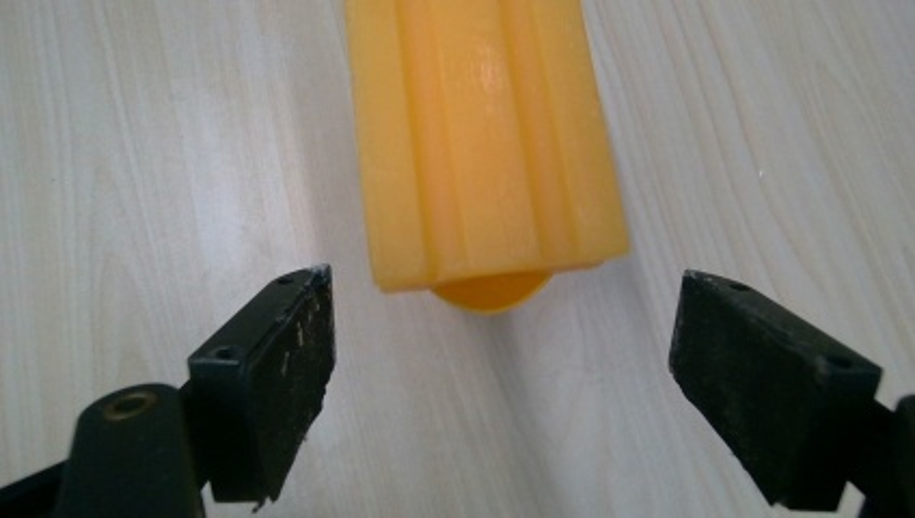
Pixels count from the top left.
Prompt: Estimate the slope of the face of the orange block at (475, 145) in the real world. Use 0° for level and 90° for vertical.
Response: 2°

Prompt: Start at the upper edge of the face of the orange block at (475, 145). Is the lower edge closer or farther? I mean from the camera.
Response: closer

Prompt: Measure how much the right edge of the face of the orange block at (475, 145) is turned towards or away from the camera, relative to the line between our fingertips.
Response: away by 1°

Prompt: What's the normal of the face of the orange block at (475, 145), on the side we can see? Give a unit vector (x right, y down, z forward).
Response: x=0.02, y=-0.16, z=-0.99

